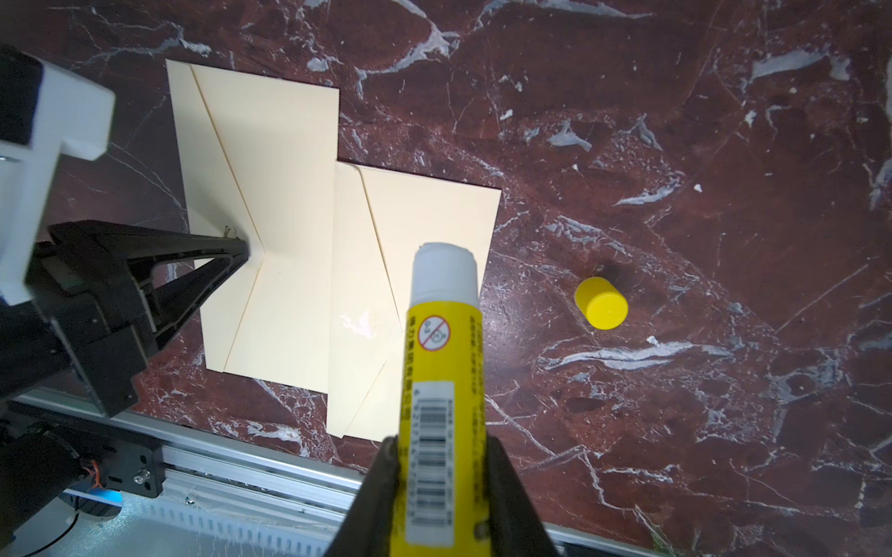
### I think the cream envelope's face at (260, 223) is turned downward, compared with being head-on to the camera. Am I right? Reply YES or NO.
YES

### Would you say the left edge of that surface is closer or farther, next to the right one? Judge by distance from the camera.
farther

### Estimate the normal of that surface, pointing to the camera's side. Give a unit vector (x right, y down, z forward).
[-0.08, 0.36, -0.93]

